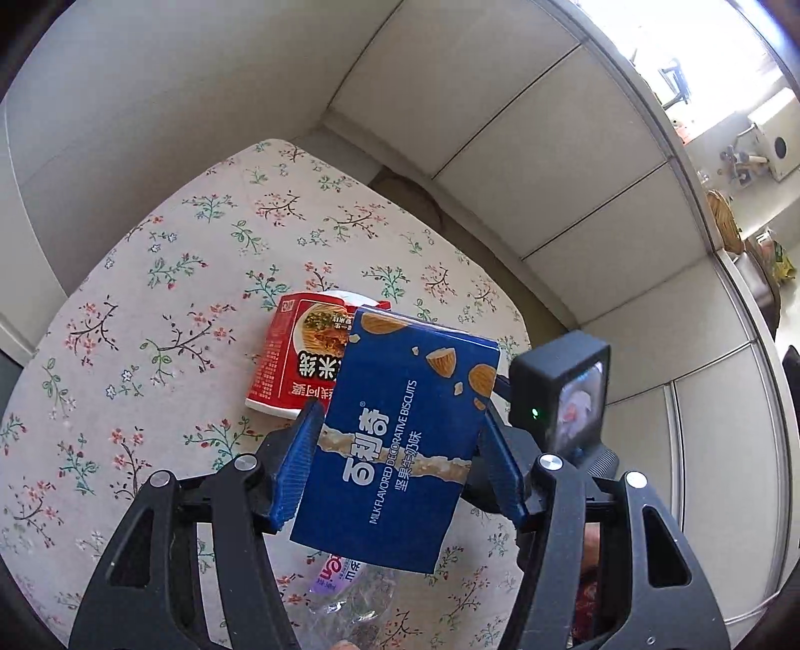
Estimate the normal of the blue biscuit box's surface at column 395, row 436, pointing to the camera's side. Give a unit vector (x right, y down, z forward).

x=0.01, y=-0.22, z=-0.98

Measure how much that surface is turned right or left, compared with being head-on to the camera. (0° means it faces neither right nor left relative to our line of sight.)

0 deg.

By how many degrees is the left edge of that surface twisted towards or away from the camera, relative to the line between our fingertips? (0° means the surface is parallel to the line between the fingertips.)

0 deg.

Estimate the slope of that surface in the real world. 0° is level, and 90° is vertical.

35 deg.

